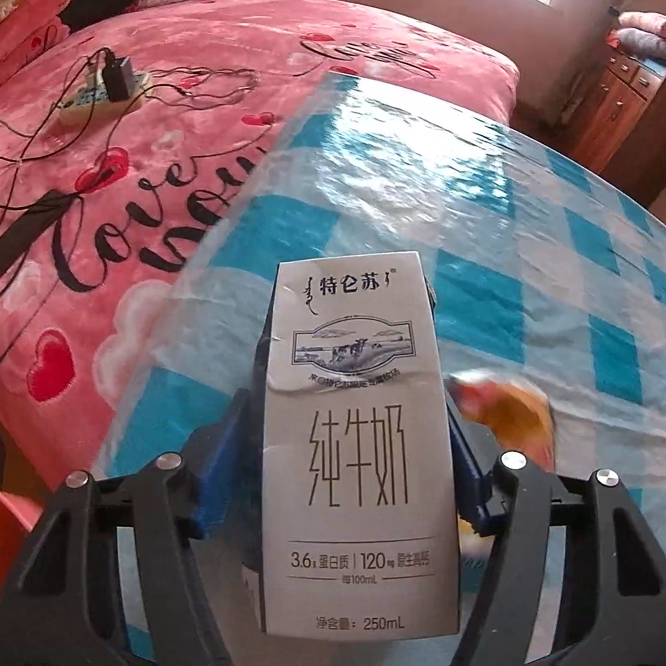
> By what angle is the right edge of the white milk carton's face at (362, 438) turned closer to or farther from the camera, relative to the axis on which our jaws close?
10° closer.
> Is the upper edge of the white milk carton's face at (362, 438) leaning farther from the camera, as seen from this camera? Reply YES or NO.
YES
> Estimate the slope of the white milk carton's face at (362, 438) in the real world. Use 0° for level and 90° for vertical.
18°.
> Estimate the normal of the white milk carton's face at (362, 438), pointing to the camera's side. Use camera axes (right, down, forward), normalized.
x=-0.18, y=-0.46, z=-0.87
